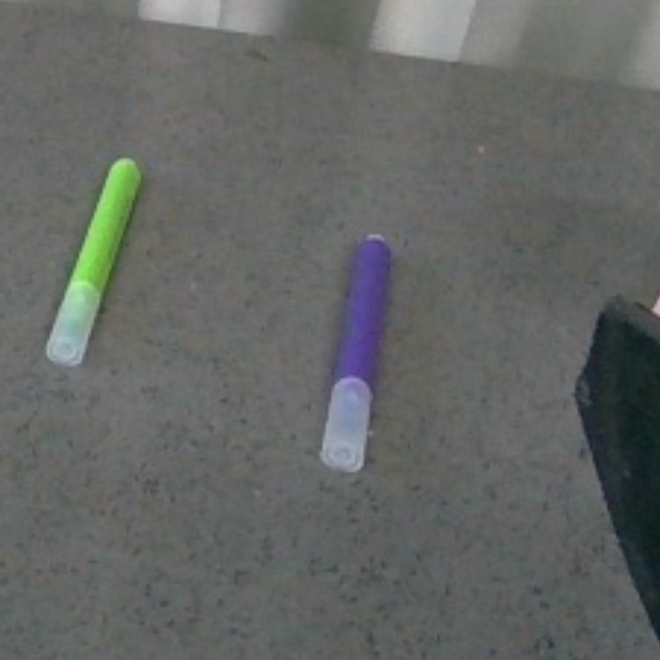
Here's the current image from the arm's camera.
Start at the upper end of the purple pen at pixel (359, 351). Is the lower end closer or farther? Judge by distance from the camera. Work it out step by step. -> Ends: lower (339, 470); upper (378, 236)
Axis, upper to lower (right, down, forward): x=-0.14, y=0.65, z=-0.75
Result: closer
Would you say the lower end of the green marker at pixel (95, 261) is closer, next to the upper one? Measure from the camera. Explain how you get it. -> Ends: lower (59, 364); upper (131, 160)
Axis, upper to lower (right, down, forward): x=-0.07, y=0.67, z=-0.74
Result: yes
